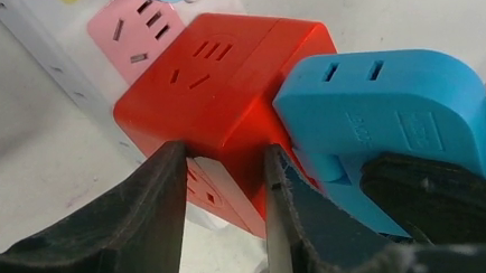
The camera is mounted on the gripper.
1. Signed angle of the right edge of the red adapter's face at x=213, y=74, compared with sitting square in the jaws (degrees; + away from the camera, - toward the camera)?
-25
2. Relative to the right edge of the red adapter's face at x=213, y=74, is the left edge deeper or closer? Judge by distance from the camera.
Deeper.
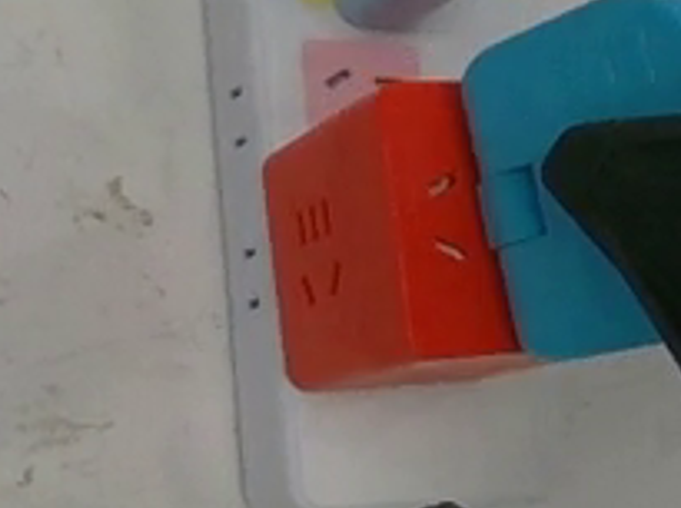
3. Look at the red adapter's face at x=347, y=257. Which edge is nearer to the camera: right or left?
The right edge.
